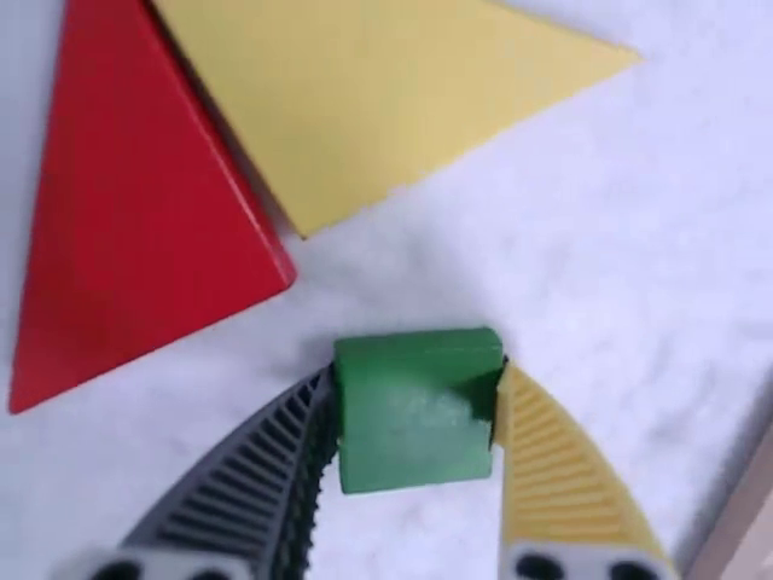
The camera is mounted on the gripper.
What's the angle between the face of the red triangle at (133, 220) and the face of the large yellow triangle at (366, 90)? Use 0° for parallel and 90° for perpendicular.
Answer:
2°
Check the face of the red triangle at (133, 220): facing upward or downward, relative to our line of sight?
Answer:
downward
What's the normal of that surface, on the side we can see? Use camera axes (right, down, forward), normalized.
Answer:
(0.00, 0.35, -0.94)
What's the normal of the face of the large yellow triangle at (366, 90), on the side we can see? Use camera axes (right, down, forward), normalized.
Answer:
(0.03, 0.34, -0.94)
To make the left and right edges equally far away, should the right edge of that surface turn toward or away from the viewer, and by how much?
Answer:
0°
